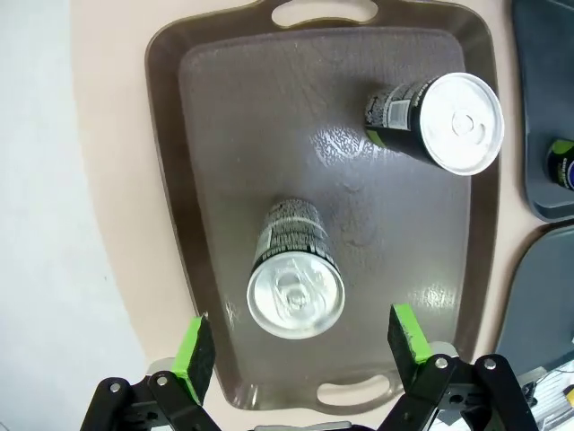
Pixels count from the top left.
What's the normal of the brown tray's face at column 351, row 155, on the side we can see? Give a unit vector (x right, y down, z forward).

x=0.02, y=0.31, z=-0.95

